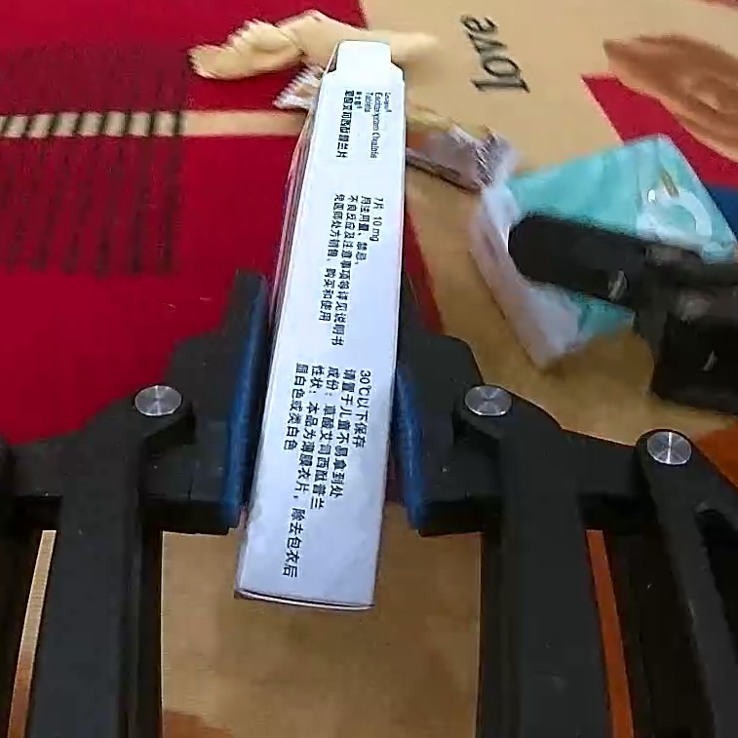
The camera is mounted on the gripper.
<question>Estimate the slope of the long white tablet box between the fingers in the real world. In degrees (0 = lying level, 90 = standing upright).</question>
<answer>7°</answer>
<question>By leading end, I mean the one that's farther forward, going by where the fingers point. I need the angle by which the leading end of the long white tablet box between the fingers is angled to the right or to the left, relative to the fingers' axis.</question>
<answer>to the right by 8°</answer>
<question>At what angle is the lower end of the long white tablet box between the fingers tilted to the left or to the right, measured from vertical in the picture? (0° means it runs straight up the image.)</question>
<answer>to the left by 6°</answer>
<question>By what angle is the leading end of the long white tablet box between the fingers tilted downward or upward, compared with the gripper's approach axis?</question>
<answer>upward by 36°</answer>
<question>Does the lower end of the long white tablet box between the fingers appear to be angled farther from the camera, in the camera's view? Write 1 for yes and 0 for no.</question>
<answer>0</answer>
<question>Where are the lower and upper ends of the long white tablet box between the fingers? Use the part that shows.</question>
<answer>(305, 605) and (365, 41)</answer>
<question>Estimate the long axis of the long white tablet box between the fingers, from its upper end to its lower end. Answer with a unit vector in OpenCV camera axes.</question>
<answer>(-0.07, 0.95, -0.30)</answer>
